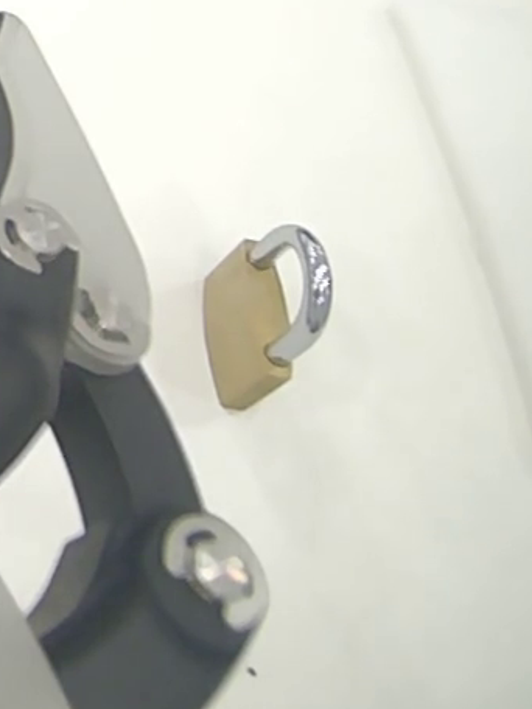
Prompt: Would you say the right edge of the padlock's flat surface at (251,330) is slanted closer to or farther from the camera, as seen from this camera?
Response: closer

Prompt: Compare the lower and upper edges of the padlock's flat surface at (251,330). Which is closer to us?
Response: lower

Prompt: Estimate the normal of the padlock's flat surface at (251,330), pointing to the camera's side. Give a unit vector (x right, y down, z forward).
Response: [-0.84, -0.10, -0.54]

